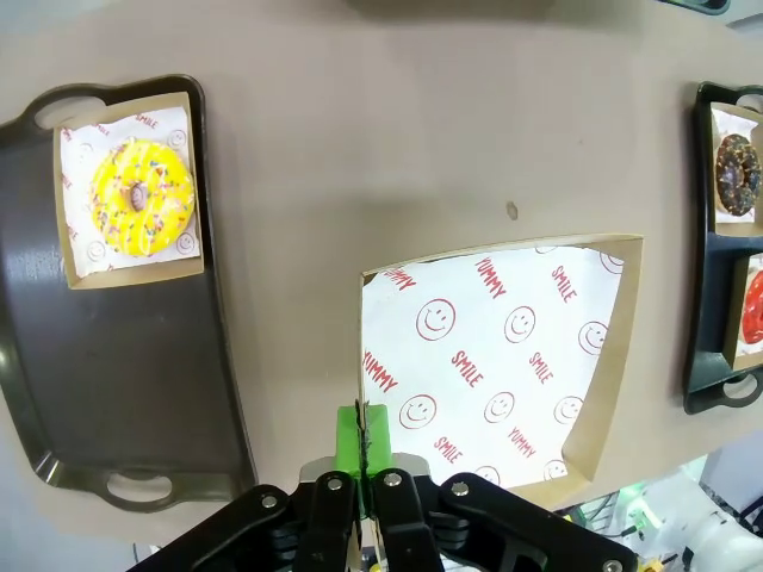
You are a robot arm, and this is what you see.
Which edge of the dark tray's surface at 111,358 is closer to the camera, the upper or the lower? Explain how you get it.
Normal (right, down, forward): [0.11, 0.20, -0.97]
Result: The upper edge.
